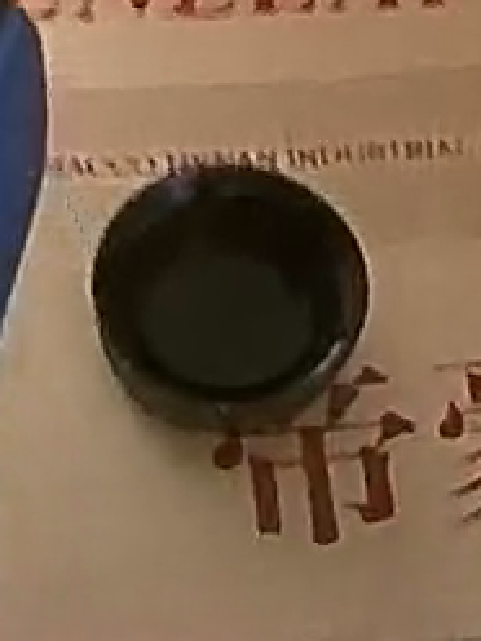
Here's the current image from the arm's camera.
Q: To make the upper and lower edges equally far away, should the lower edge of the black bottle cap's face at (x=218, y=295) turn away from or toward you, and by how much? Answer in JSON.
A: {"turn": "away", "degrees": 11}
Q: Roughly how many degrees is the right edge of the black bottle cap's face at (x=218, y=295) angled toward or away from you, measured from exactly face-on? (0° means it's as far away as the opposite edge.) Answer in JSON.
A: {"direction": "none", "degrees": 0}
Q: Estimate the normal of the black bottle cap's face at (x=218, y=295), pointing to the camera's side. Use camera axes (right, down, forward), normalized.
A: (0.01, -0.18, -0.98)
